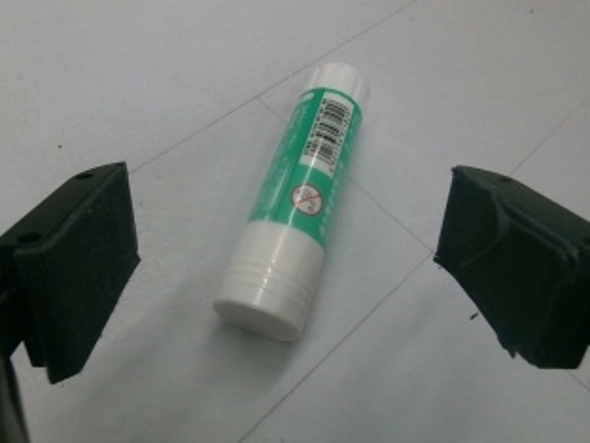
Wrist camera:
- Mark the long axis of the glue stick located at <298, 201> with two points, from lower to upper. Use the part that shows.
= <255, 331> and <343, 64>
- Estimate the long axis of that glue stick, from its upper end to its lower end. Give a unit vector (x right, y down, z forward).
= [-0.28, 0.85, -0.44]
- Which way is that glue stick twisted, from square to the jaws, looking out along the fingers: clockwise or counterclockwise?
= CW
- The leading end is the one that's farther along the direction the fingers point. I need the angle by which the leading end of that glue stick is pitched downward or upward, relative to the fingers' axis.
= up by 47°
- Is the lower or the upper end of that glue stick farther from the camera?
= upper
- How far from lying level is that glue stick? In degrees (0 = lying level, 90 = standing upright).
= 2°
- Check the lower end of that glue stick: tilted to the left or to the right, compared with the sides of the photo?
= left
